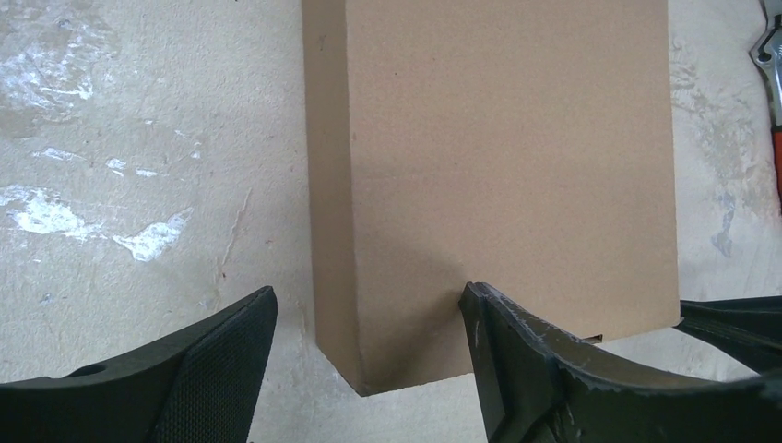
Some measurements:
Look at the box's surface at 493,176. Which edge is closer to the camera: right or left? left
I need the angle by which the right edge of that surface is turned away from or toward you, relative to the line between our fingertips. 23 degrees away
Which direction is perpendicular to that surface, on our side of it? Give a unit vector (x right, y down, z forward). x=0.38, y=-0.02, z=-0.92
